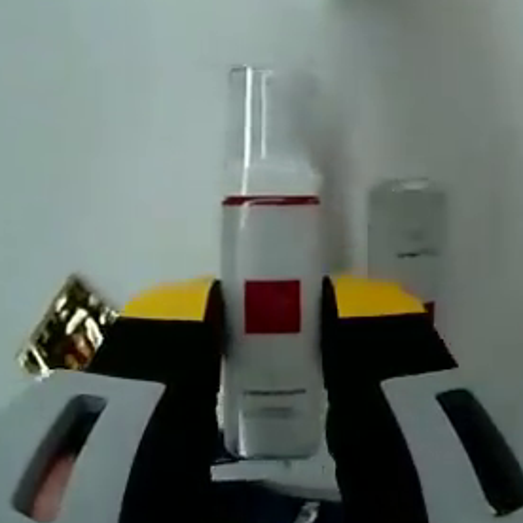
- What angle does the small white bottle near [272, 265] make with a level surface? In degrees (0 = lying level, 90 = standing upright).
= 12 degrees
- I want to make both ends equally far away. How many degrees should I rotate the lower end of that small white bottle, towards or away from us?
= Turn it 6 degrees away from us
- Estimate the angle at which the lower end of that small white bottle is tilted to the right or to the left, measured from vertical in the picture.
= 3 degrees right
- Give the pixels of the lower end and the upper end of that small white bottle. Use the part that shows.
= [280, 458] and [263, 68]
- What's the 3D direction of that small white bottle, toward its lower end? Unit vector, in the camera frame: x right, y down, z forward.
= x=0.04, y=0.99, z=-0.09
